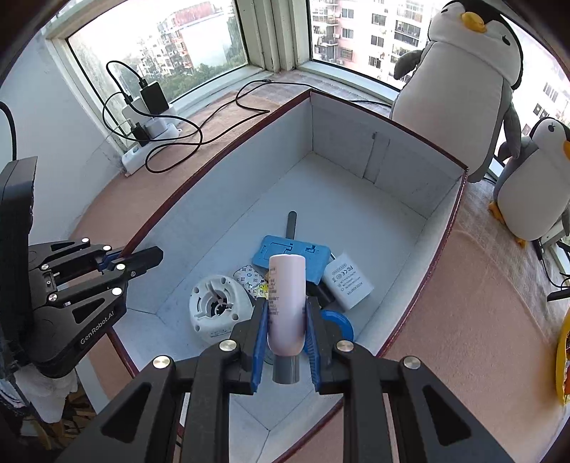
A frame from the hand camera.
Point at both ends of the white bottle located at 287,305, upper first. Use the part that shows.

289,254 and 285,356

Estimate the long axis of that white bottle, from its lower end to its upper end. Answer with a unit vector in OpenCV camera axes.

(0.04, -0.96, 0.29)

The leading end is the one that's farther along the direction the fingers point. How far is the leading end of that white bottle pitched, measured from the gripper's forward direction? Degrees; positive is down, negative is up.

-62

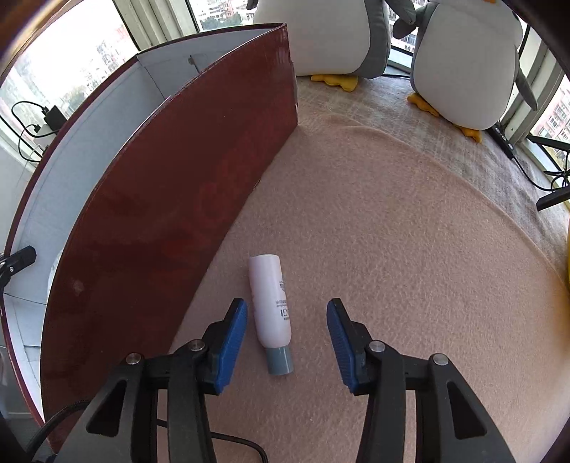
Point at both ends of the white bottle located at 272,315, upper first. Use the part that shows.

263,254 and 281,374

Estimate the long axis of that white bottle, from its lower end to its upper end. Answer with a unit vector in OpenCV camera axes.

(-0.14, -0.94, 0.30)

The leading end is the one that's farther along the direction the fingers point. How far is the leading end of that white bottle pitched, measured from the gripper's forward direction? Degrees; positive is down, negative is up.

-62

